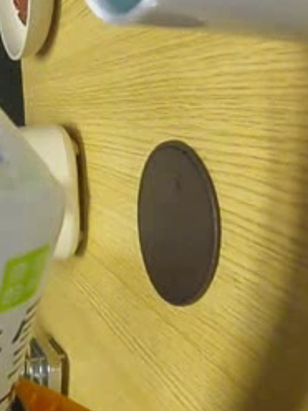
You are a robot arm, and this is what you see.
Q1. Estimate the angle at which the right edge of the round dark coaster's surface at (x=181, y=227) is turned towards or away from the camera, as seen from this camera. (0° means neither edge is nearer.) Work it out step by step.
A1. Normal (right, down, forward): x=-0.89, y=0.07, z=-0.45
Result: 60° towards the camera

